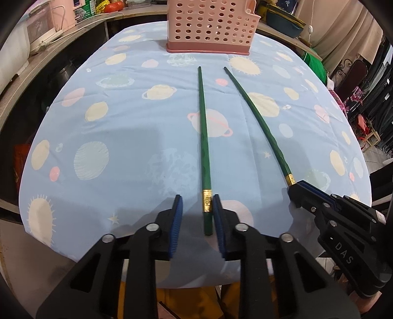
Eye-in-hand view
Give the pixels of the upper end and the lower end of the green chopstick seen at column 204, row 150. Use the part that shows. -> column 199, row 66 and column 208, row 235
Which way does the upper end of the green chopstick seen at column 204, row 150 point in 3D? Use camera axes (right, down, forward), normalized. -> [-0.02, -0.90, 0.44]
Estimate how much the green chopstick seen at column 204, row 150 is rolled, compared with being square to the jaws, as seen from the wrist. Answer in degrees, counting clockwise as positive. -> -2
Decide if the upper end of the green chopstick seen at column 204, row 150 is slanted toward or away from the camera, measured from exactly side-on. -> away from the camera
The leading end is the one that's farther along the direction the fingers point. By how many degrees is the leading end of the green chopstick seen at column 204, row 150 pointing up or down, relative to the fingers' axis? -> up by 49°
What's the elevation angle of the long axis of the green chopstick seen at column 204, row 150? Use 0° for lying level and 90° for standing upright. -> 1°
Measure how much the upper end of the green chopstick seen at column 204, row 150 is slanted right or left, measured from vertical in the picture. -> left by 3°
